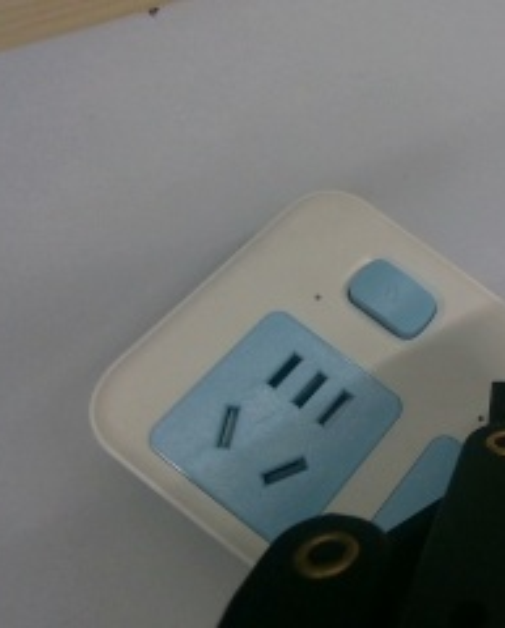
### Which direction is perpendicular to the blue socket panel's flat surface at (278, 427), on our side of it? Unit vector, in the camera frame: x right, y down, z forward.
[-0.20, -0.37, -0.91]

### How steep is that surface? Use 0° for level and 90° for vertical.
1°

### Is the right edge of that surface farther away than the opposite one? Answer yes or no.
no

